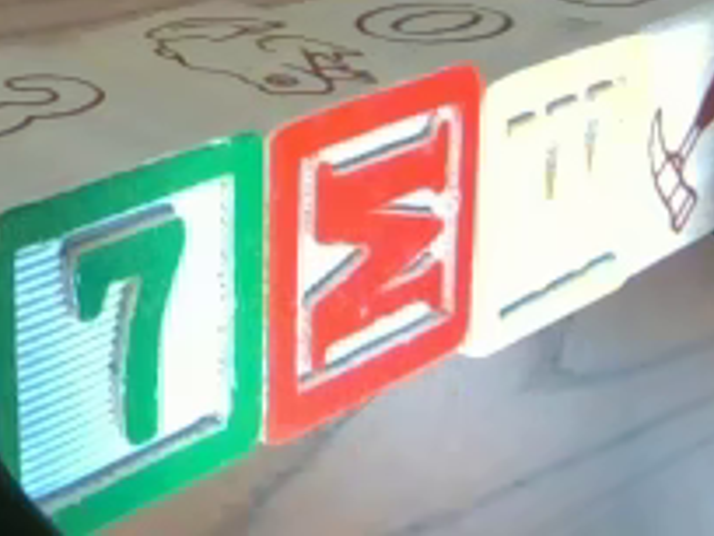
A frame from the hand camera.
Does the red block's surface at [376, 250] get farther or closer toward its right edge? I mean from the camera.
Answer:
Farther.
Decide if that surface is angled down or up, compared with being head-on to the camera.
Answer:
Down.
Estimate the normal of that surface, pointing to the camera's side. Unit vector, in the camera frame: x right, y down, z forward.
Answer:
x=0.78, y=0.32, z=-0.53
